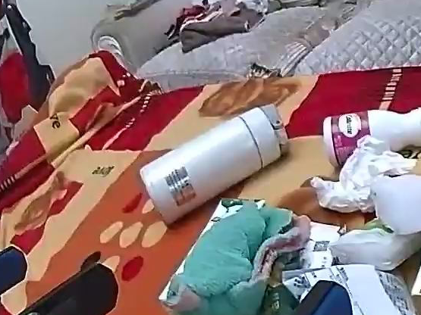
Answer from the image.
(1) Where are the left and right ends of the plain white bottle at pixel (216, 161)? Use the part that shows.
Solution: (150, 200) and (283, 123)
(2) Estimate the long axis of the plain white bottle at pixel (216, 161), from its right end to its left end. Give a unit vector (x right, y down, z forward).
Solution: [-0.88, 0.46, -0.13]
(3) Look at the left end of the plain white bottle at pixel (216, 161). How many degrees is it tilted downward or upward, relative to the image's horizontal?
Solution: Down by 30 degrees.
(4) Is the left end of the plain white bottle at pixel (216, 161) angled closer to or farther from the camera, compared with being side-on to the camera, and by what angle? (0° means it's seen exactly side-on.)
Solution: Closer by 8 degrees.
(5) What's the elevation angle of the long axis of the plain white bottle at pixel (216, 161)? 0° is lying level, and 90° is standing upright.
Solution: 0 degrees.
